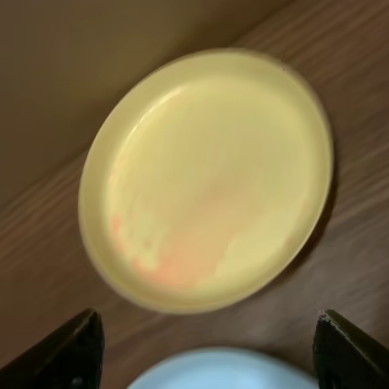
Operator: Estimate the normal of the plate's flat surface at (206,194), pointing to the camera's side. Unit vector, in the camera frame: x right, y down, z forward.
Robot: [-0.43, -0.28, -0.86]
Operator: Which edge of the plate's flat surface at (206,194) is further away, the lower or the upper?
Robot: The upper edge
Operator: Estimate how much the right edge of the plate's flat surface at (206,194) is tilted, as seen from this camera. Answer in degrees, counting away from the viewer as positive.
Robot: -24
